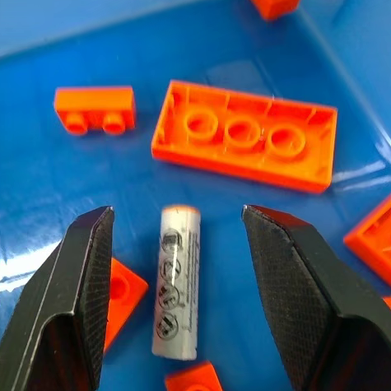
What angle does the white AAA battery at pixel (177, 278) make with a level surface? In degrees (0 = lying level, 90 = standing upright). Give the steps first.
Ends: upper (178, 205); lower (175, 359)
Axis, lower to upper (right, down, forward): (0.00, -0.95, 0.31)
Up: (0.09, -0.36, -0.93)
Result: 3 degrees
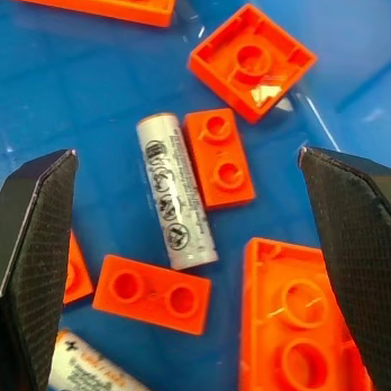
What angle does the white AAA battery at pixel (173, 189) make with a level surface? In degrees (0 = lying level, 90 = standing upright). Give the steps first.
Ends: upper (153, 115); lower (195, 266)
Axis, lower to upper (right, down, forward): (-0.27, -0.96, 0.13)
Up: (0.20, -0.25, -0.95)
Result: 4 degrees
